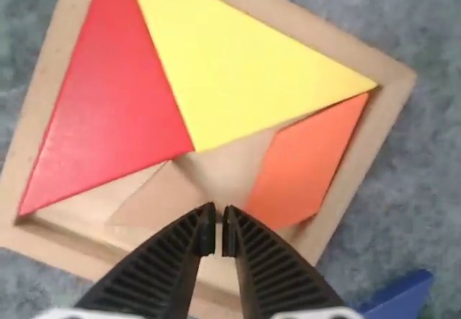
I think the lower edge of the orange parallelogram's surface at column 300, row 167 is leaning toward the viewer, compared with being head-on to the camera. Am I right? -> no
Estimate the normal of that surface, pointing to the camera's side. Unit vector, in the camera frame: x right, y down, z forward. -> [0.03, 0.21, -0.98]
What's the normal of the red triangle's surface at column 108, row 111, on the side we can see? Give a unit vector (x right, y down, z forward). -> [0.04, 0.15, -0.99]
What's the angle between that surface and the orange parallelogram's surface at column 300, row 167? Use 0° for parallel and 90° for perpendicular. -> 4 degrees
